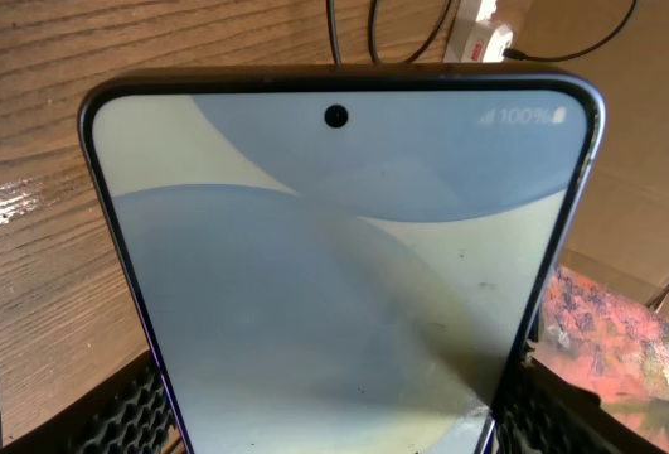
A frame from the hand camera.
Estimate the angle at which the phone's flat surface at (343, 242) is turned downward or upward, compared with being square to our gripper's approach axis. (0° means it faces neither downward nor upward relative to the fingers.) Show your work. Normal (right, down, forward): [0.00, 0.49, -0.87]
Fingers: [-0.03, -0.44, 0.90]
Result: 3° downward
